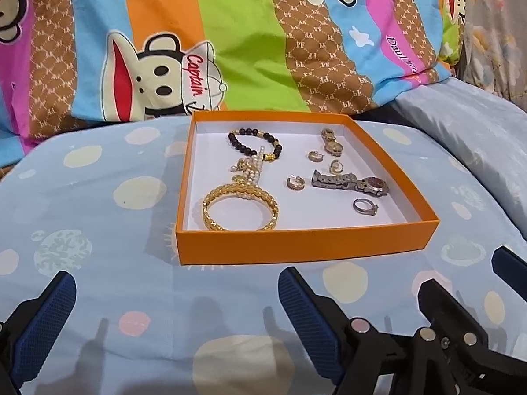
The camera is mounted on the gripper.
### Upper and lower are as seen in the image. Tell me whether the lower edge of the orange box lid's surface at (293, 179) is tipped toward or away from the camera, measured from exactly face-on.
Toward.

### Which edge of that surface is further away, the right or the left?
Right.

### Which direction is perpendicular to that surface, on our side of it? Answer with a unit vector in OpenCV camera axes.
[0.10, -0.78, -0.62]

